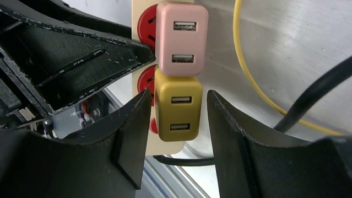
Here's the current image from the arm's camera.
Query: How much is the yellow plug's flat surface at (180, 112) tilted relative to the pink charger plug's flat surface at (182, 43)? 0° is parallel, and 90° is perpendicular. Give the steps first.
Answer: Normal (right, down, forward): (0.10, 0.41, -0.91)
Other normal: (0.11, 0.36, -0.93)
Result: 3°
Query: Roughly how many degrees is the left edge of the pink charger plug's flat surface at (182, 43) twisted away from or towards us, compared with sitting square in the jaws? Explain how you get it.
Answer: Normal (right, down, forward): (0.11, 0.36, -0.93)
Line between the fingertips: (1.00, 0.00, -0.02)
Result: towards us by 8°
